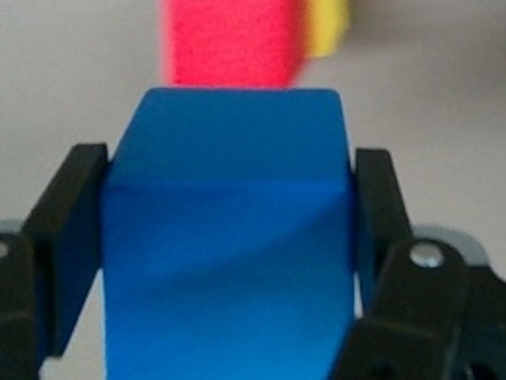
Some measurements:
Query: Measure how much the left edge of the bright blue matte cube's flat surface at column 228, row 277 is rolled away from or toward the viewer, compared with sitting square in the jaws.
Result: Away by 1 deg.
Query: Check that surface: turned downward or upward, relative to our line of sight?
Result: Down.
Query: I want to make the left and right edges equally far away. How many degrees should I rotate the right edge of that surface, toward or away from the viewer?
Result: Turn it away from the viewer by 5 deg.
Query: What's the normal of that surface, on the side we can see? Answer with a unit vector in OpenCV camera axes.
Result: [-0.05, 0.42, -0.91]
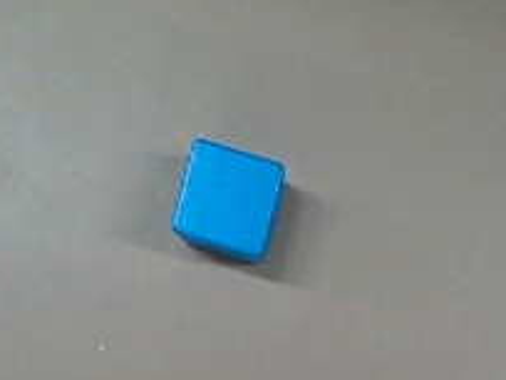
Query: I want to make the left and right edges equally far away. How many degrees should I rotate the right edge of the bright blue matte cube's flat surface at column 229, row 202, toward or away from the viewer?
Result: Turn it away from the viewer by 1 deg.
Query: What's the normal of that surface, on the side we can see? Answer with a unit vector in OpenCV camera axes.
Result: [0.01, -0.15, -0.99]
